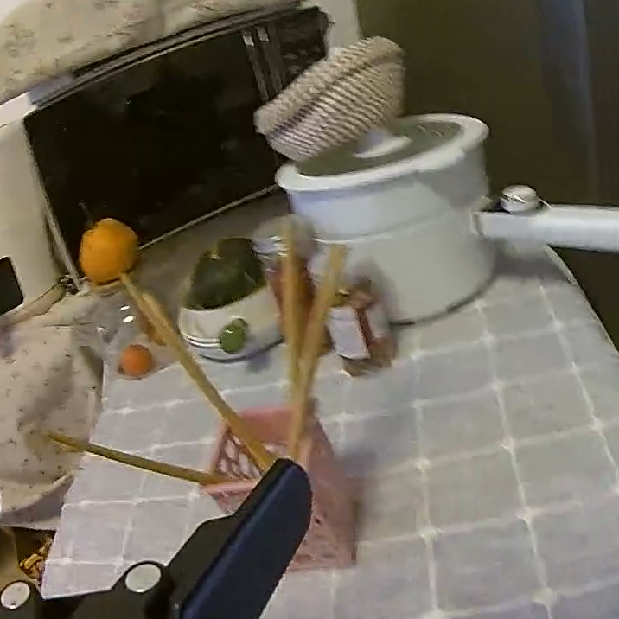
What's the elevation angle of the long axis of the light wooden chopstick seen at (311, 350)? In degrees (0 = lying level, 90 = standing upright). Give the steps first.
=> Ends: upper (339, 244); lower (289, 458)
Axis, lower to upper (right, down, forward): [0.25, -0.96, -0.11]
Up: [-0.32, -0.83, -0.46]
Result: 50 deg
